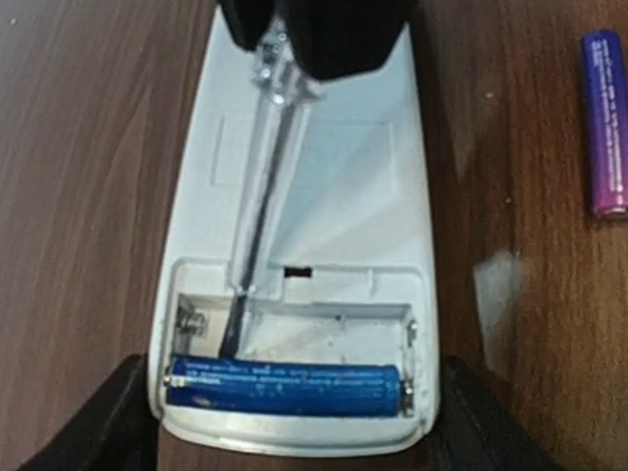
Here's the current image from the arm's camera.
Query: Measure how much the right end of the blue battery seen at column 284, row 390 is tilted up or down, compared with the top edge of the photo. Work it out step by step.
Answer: Ends: right column 401, row 392; left column 167, row 379
Result: down by 3 degrees
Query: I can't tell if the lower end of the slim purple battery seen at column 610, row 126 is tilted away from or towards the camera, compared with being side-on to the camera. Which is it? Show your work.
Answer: Ends: lower column 617, row 222; upper column 597, row 30
Axis, upper to lower (right, down, forward): (-0.15, 0.96, -0.21)
Result: towards
